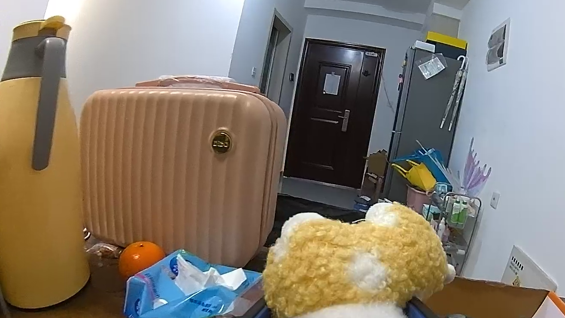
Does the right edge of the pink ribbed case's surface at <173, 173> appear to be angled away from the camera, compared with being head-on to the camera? no
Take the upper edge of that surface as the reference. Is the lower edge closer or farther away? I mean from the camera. farther away
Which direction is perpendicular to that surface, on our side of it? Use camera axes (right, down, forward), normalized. x=-0.21, y=0.11, z=-0.97
